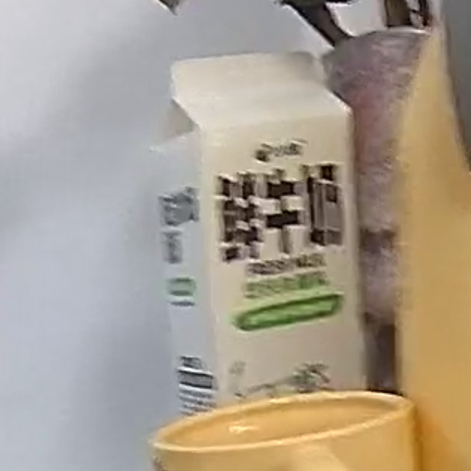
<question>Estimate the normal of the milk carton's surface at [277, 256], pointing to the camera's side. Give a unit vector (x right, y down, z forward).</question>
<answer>(0.32, -0.07, -0.94)</answer>
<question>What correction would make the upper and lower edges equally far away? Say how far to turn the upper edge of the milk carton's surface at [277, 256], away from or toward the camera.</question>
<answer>Turn it 3° toward the camera.</answer>
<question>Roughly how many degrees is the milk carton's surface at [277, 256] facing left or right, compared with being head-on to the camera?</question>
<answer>21° right.</answer>
